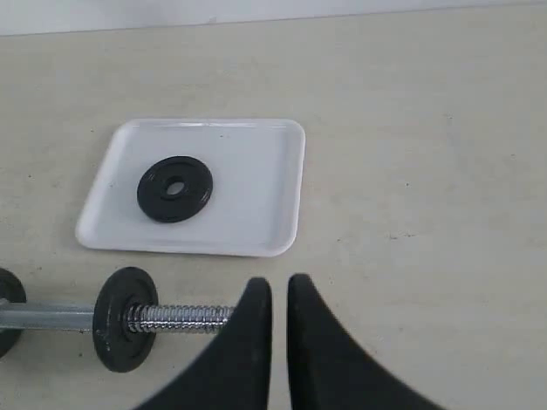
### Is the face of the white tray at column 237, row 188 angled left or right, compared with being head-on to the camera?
Left

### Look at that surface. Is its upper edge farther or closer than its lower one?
Farther

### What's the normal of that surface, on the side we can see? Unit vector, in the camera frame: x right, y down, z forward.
x=-0.15, y=-0.51, z=-0.85

